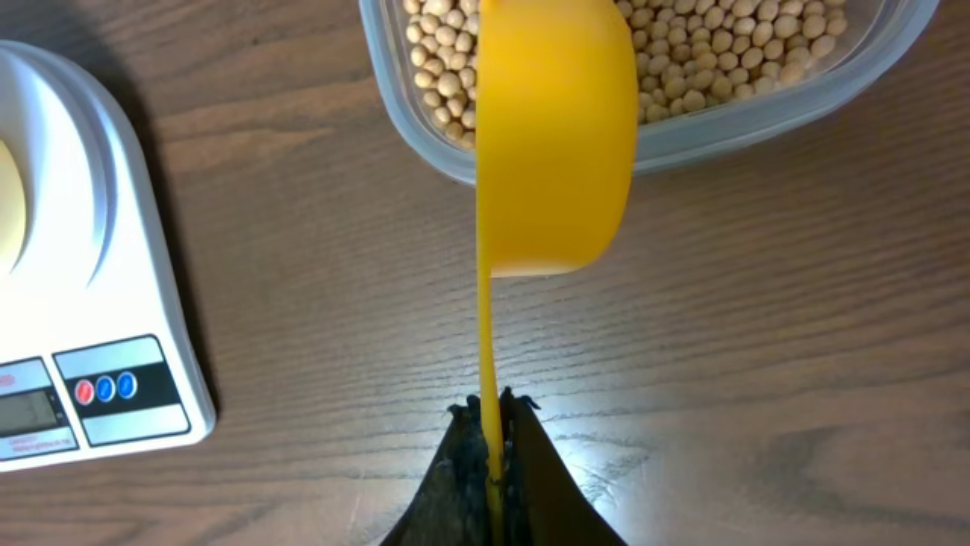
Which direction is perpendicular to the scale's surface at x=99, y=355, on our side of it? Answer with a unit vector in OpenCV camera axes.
x=-0.16, y=0.19, z=-0.97

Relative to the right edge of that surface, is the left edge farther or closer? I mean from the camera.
farther

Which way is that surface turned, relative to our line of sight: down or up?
down

